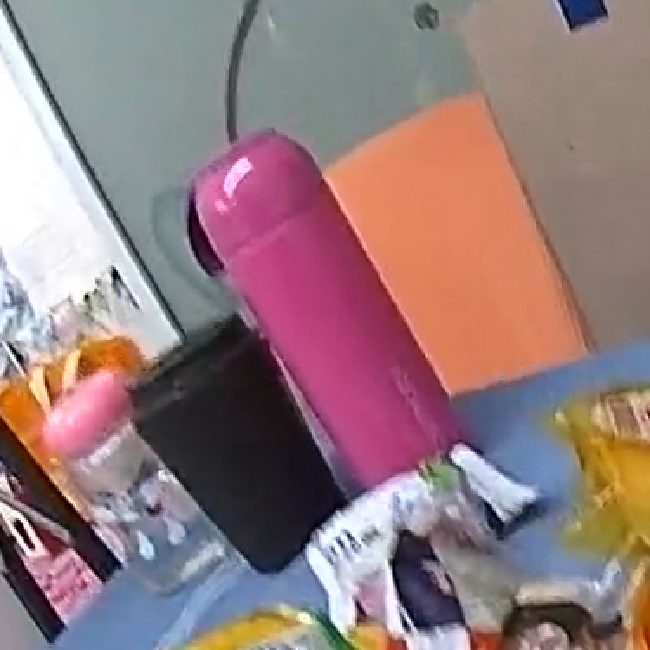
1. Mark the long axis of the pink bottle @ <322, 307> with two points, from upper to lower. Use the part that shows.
<233, 144> and <416, 468>
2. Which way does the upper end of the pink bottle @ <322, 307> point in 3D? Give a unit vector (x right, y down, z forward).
x=-0.51, y=-0.85, z=-0.13
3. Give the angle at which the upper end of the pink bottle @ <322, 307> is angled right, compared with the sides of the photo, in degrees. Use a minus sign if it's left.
-30
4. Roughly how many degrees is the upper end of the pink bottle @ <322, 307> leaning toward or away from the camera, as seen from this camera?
Toward by 7°
